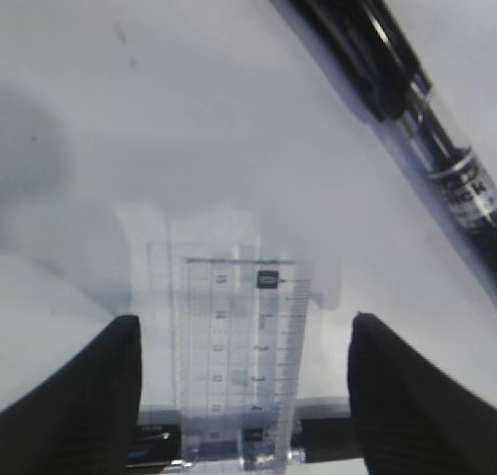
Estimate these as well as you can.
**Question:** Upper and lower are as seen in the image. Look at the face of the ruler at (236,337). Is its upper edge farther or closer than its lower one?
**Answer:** closer

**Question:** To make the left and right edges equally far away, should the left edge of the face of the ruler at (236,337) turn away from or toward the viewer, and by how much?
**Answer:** turn it 2 deg away from the viewer

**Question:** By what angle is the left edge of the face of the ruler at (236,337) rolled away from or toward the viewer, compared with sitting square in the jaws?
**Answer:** 2 deg toward the viewer

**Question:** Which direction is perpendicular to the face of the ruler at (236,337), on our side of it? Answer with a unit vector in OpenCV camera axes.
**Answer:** [0.06, 0.36, -0.93]

